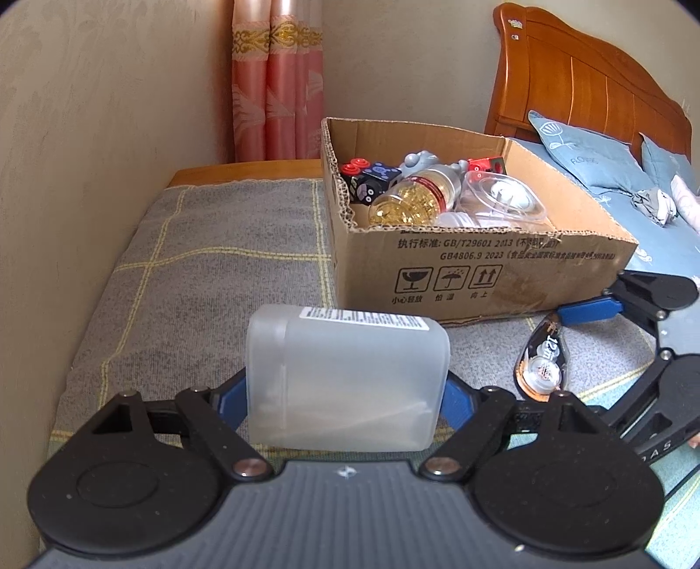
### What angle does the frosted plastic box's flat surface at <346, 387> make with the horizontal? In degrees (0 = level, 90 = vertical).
48°

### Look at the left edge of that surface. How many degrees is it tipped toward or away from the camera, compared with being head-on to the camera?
3° toward

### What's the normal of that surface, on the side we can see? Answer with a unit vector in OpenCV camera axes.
(0.06, 0.02, -1.00)

